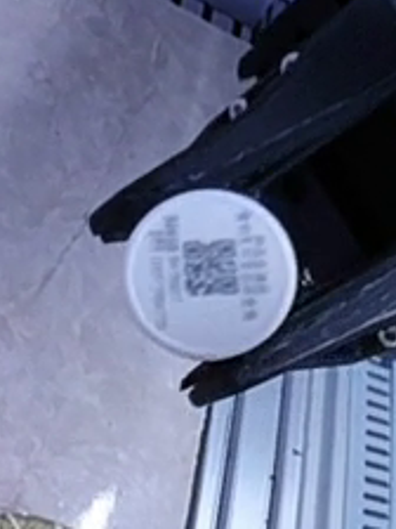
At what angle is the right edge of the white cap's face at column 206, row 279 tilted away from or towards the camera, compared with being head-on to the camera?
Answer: 4° towards the camera
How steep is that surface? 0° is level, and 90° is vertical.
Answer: 47°
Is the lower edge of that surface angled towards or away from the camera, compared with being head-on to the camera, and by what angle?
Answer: 3° away from the camera
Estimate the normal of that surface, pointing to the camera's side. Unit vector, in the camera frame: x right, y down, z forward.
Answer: (-0.08, 0.04, -1.00)
